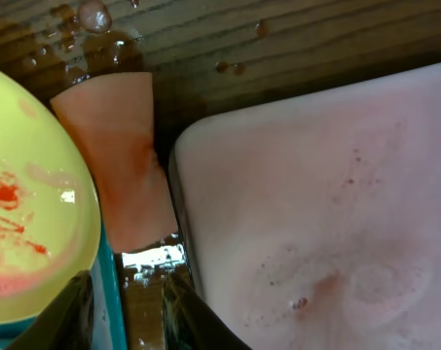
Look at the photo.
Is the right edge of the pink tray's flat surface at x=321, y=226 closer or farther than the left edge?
farther
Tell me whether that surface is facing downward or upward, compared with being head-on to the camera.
down
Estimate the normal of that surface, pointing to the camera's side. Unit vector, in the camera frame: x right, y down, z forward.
[0.22, 0.33, -0.92]
